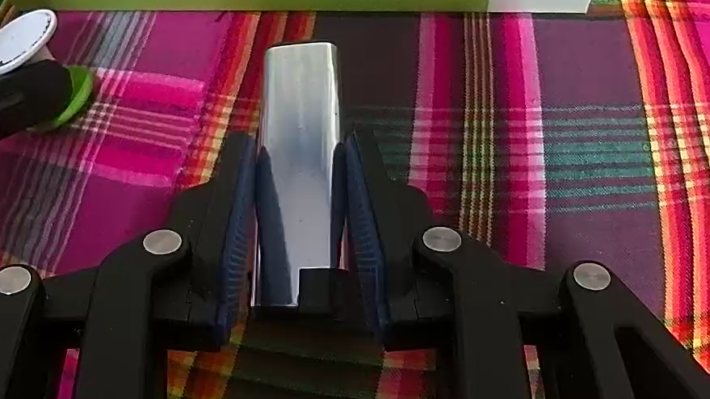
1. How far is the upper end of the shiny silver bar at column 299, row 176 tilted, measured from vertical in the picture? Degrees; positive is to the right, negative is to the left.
2
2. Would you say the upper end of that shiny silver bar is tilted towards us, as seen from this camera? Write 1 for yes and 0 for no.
0
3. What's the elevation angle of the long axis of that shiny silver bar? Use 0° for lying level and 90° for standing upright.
1 degree.
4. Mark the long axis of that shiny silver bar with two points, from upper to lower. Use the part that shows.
column 303, row 42 and column 294, row 310
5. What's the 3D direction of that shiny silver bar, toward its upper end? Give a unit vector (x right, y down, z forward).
x=-0.03, y=-0.93, z=0.36
